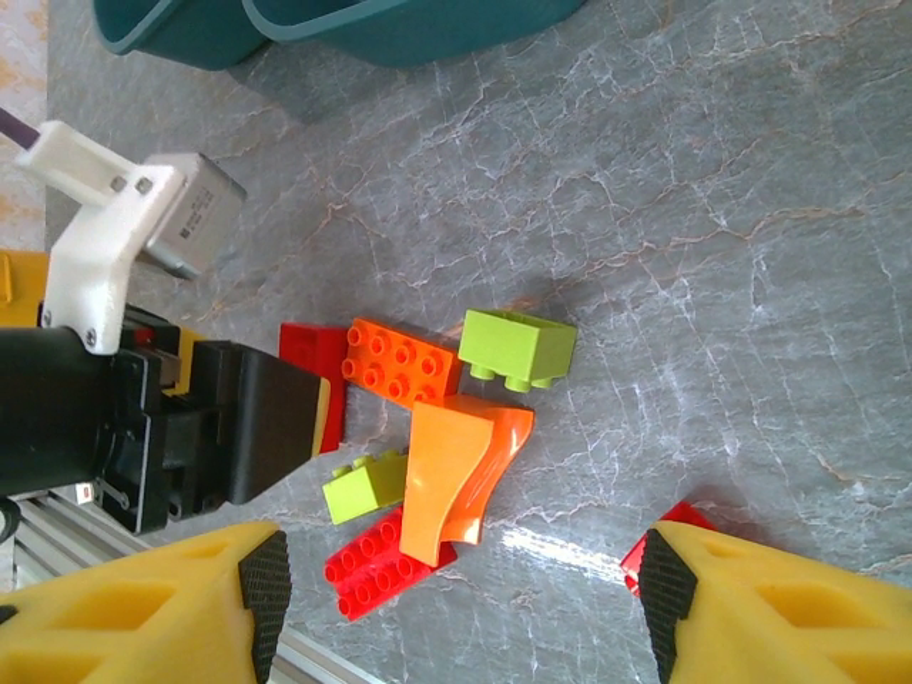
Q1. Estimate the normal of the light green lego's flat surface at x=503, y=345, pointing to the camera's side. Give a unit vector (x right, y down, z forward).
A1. [-0.60, 0.04, -0.80]

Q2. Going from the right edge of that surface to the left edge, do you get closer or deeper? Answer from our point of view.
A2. deeper

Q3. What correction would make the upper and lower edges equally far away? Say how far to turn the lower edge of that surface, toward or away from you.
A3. turn it 3 degrees toward me

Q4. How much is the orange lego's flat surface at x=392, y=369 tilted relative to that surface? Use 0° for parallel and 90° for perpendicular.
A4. 2 degrees

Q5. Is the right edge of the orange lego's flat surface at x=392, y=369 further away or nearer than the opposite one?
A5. nearer

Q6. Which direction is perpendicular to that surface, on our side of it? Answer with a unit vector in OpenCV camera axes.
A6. [-0.60, -0.01, -0.80]

